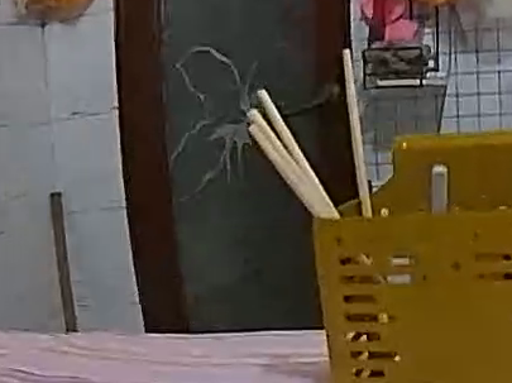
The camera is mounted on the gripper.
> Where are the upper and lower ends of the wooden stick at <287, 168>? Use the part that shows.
<245, 115> and <330, 221>
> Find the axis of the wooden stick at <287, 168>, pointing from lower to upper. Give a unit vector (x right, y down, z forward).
(-0.63, -0.72, -0.29)
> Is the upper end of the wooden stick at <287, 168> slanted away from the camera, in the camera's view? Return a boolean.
false
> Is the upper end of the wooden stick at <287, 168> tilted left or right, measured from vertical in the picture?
left
